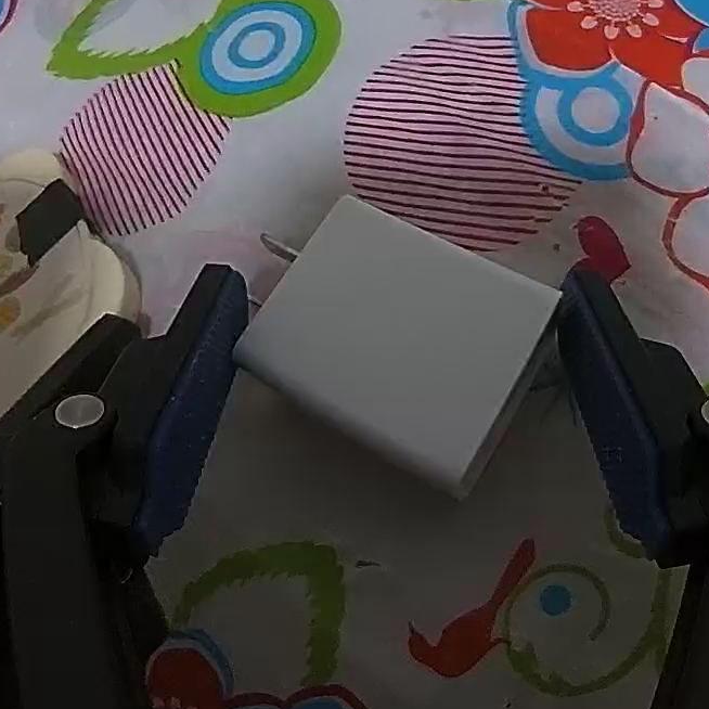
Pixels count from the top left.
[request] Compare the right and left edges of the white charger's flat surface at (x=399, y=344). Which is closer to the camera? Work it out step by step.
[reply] Normal (right, down, forward): [-0.20, -0.33, -0.92]
Result: Right.
